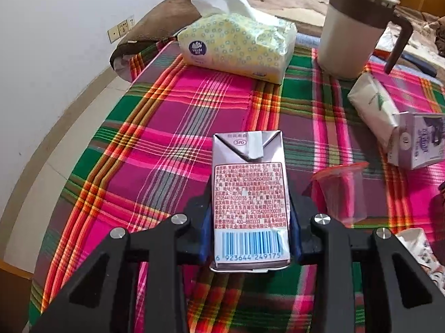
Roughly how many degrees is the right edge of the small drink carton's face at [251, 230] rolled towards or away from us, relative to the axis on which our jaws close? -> Towards us by 3 degrees.
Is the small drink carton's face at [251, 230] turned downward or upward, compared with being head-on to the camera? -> Upward.
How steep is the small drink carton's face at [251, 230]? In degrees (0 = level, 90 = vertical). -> 7 degrees.
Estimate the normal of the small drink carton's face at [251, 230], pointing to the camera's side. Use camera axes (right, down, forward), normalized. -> [-0.15, -0.45, -0.88]
